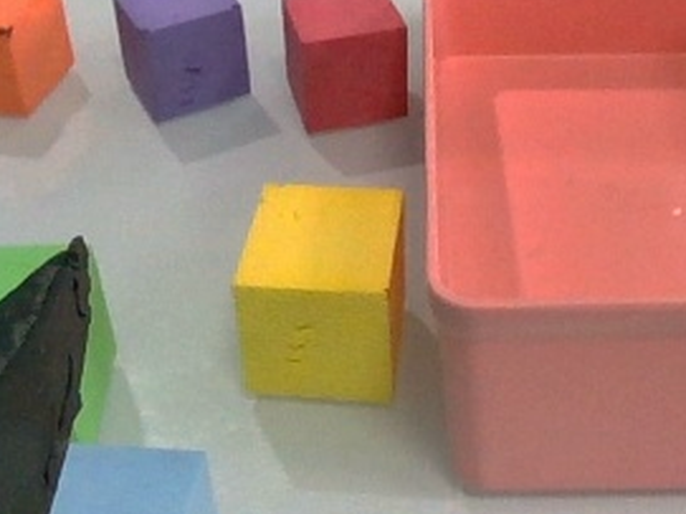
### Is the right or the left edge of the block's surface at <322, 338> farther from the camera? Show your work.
Normal (right, down, forward): (-0.16, 0.66, -0.73)
Result: The left edge.

